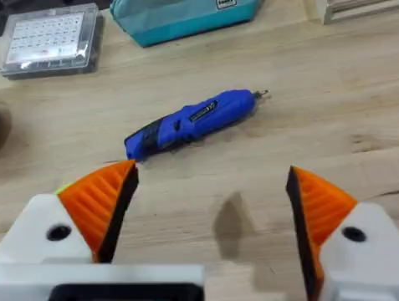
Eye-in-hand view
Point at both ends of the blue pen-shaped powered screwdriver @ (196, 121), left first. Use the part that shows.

(125, 152) and (268, 91)

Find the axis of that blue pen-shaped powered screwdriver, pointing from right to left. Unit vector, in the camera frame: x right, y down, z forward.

(-0.92, 0.38, 0.14)

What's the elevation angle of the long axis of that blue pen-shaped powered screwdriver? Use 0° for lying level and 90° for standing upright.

2 deg

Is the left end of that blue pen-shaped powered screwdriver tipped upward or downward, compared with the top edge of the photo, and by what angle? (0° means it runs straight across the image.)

23 deg down

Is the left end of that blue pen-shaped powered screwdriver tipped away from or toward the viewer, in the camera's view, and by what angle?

7 deg away

